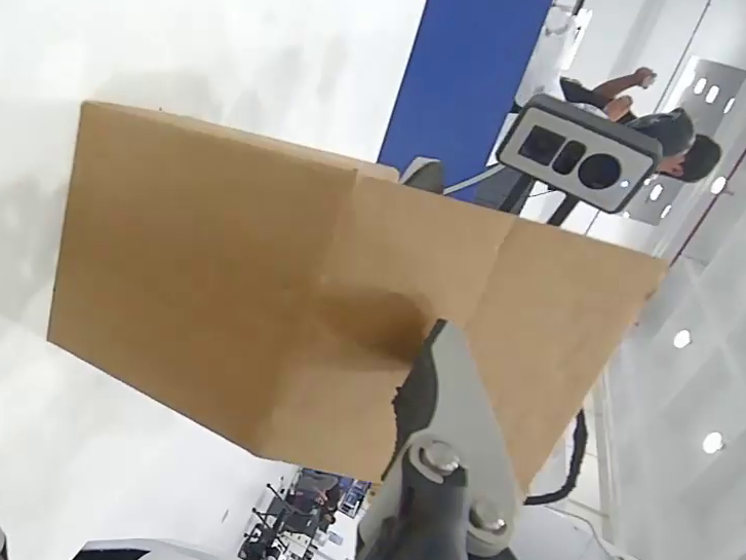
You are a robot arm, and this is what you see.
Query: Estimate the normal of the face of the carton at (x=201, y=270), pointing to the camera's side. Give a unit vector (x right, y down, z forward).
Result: x=-0.13, y=0.17, z=-0.98
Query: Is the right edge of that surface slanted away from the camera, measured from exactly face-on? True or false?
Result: false
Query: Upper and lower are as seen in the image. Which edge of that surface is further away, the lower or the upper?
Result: the lower edge
